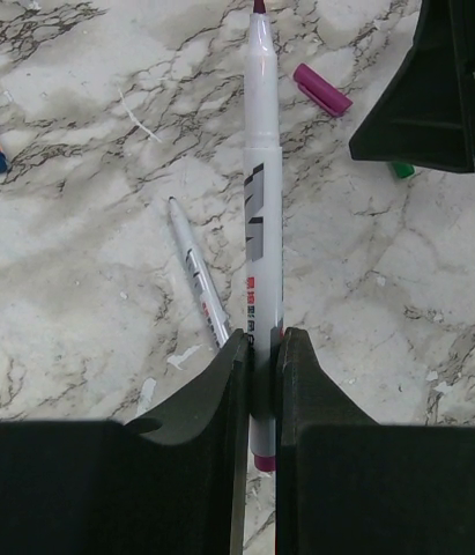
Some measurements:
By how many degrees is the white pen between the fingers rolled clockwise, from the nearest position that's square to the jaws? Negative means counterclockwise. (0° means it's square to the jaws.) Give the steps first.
Ends: upper (263, 0); lower (264, 471)
Axis, lower to upper (right, down, forward): (-0.02, -0.97, -0.25)
Fingers: (0.07, -0.76, 0.65)
Result: 1
